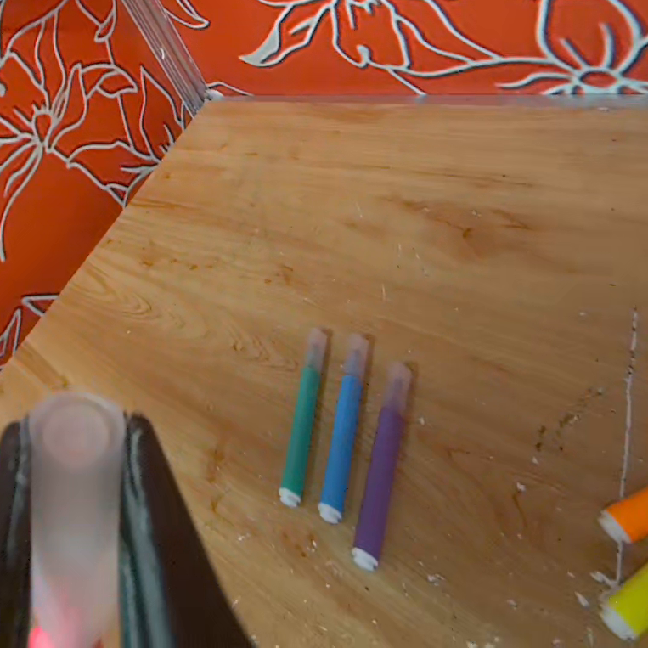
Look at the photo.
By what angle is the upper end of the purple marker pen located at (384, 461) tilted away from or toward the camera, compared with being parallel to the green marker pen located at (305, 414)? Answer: Toward by 2 deg.
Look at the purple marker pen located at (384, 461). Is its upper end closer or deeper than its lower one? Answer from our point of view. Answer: Deeper.
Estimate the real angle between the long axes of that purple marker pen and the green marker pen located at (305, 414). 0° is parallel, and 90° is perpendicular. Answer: 6 deg.
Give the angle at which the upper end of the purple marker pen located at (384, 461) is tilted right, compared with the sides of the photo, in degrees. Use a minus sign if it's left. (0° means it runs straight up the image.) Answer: 11
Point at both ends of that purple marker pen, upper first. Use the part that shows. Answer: (403, 363) and (362, 568)
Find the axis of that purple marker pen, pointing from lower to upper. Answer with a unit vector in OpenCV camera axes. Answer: (0.29, -0.82, 0.49)
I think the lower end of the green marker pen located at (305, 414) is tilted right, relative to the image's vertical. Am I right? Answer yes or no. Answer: No.
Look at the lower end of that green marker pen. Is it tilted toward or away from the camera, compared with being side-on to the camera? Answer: Toward.
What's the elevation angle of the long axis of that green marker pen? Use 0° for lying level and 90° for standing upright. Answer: 1 deg.
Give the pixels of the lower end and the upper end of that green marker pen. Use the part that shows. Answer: (289, 506) and (320, 330)
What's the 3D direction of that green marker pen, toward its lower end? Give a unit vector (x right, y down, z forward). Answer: (-0.19, 0.82, -0.54)
